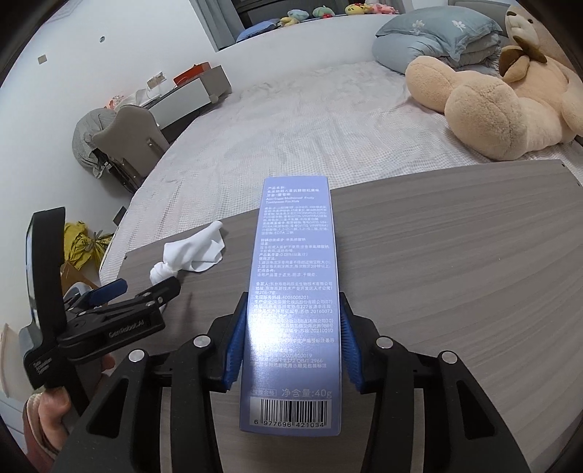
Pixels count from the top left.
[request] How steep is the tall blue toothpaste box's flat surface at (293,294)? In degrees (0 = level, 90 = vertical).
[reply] 12°.
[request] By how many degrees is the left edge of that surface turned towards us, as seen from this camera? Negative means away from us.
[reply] -6
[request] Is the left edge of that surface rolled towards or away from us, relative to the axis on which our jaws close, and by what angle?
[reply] Away by 6°.
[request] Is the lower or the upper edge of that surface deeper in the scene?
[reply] Upper.
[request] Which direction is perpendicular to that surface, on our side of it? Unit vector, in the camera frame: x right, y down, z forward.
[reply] (-0.11, -0.55, -0.83)
